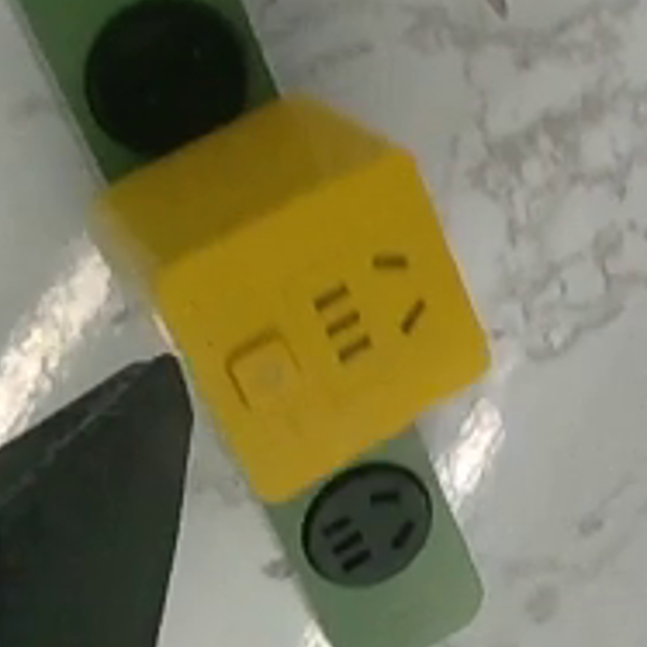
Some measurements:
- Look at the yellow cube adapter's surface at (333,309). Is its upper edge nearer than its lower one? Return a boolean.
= true
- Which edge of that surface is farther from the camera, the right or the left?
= right
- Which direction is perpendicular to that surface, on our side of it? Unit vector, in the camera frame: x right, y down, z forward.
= x=0.37, y=0.34, z=-0.87
